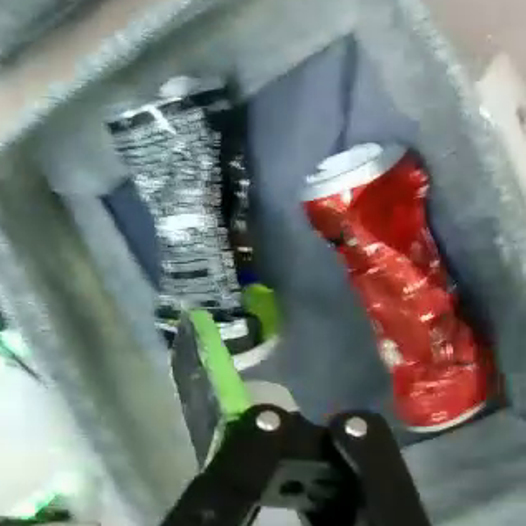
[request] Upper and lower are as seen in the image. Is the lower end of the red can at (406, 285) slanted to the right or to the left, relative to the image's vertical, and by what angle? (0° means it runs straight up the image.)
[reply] 19° to the right
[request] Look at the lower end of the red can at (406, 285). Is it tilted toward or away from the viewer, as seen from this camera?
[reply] Away from the viewer
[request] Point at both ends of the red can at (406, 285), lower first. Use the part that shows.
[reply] (448, 428) and (350, 146)
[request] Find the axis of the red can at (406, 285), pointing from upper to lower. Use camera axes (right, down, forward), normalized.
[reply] (0.41, 0.88, 0.22)
